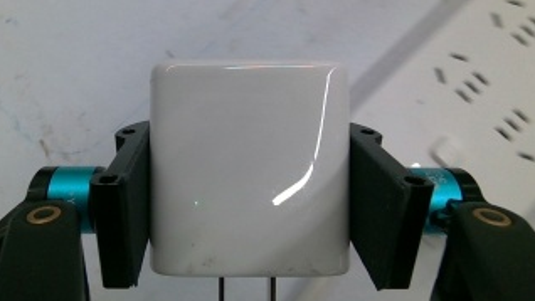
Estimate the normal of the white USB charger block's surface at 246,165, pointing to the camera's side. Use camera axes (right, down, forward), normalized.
[0.16, 0.05, -0.99]
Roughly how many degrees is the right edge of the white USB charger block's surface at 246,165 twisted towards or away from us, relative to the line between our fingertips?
0 degrees
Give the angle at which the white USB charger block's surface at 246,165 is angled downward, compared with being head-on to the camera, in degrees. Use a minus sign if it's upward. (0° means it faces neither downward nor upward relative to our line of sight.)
5
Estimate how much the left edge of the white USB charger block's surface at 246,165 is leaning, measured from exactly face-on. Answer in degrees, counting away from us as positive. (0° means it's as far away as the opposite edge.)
-6
